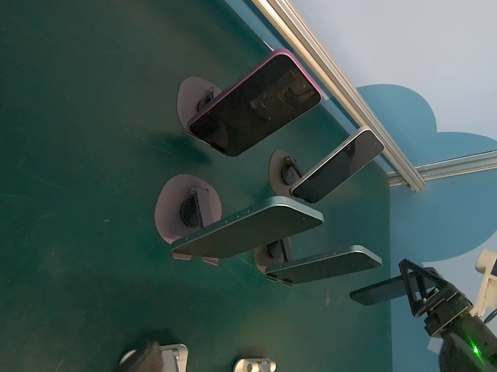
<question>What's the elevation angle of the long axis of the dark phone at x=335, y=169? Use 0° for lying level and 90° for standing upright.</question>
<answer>62 degrees.</answer>
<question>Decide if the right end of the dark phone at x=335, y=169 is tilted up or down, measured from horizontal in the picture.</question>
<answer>Up.</answer>
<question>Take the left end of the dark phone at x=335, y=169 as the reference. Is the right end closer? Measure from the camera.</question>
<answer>Yes.</answer>
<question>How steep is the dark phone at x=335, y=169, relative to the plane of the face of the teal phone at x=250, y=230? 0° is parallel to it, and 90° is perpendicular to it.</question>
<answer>15 degrees.</answer>
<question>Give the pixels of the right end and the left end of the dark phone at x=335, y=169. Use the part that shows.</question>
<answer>x=376, y=135 and x=296, y=201</answer>
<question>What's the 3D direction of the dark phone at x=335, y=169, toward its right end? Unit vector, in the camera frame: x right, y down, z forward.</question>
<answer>(0.65, -0.57, -0.50)</answer>
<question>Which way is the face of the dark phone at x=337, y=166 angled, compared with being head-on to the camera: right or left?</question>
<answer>Right.</answer>
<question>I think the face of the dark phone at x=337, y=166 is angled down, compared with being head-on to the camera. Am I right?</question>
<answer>Yes.</answer>
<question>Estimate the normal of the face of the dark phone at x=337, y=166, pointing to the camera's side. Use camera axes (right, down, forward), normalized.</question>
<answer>(0.18, 0.75, -0.63)</answer>
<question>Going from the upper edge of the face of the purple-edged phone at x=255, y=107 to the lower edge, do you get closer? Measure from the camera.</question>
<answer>No.</answer>
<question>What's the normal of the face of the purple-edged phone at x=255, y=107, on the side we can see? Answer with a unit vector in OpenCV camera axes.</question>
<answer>(-0.06, 0.83, -0.56)</answer>
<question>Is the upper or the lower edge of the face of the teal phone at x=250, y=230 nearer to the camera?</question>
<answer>Upper.</answer>
